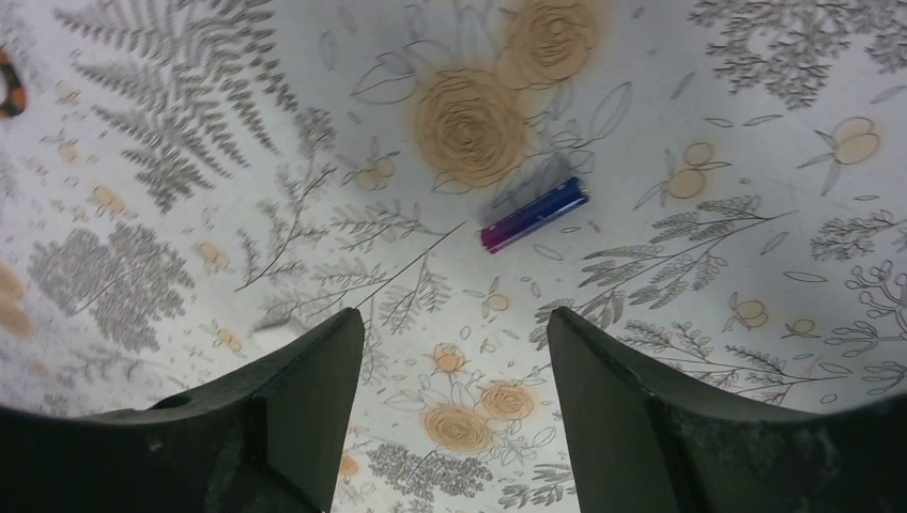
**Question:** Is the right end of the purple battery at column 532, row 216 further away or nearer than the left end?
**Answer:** nearer

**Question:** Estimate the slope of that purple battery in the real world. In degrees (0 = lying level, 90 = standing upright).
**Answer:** 1 degree

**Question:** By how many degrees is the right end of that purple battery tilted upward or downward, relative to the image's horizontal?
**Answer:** 29 degrees up

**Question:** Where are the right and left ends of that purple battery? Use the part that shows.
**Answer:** column 584, row 188 and column 482, row 244

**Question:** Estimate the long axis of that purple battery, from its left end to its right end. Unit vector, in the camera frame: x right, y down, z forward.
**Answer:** (0.76, -0.42, -0.49)

